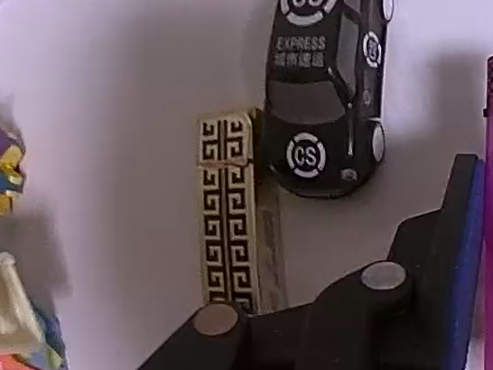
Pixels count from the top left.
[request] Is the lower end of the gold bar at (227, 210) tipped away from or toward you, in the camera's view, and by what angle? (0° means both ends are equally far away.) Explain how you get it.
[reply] Ends: lower (233, 311); upper (228, 107)
Axis, upper to lower (right, down, forward): x=-0.01, y=0.99, z=-0.14
Result: Toward me by 6 degrees
